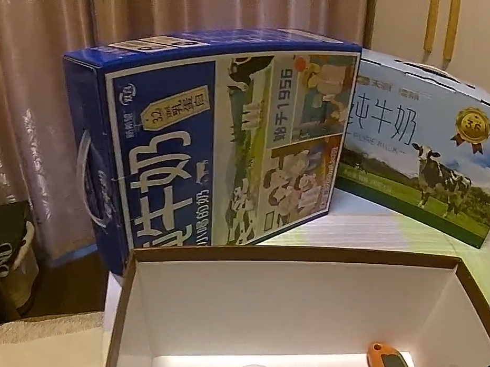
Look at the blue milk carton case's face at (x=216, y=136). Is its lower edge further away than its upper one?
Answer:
Yes
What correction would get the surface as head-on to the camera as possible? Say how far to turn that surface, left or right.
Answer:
Turn it 38° left
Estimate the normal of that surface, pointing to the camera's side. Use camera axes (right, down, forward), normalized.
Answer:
[0.62, 0.42, -0.66]
